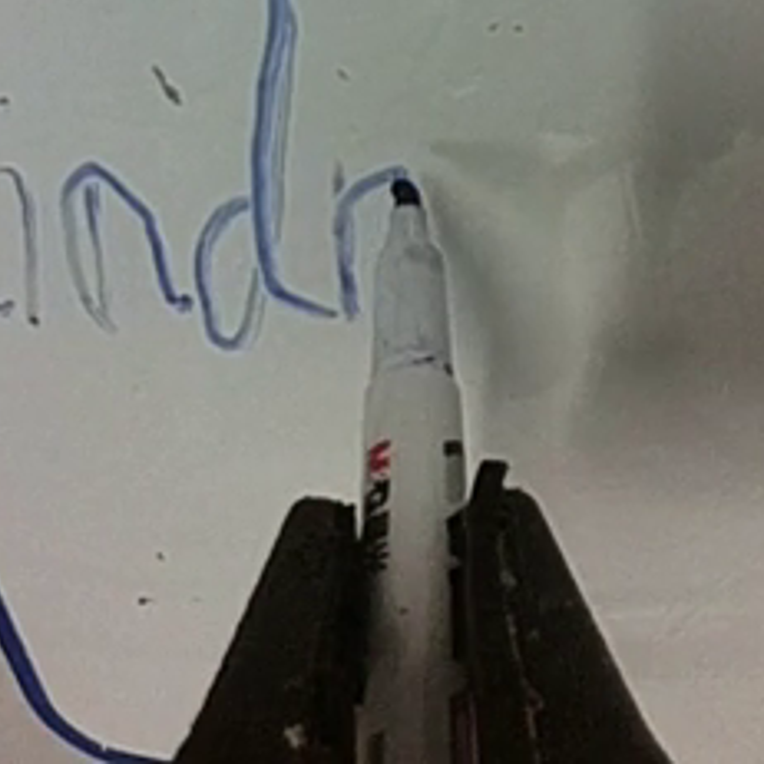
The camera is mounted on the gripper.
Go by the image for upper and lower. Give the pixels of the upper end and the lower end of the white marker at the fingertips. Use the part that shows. x=416, y=180 and x=407, y=762
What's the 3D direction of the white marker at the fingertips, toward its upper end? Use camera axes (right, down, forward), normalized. x=0.03, y=-0.58, z=0.81
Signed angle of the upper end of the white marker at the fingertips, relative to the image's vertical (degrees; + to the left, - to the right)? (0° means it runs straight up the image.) -1
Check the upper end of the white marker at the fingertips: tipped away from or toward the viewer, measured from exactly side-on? Away
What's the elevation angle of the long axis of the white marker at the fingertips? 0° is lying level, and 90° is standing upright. 33 degrees
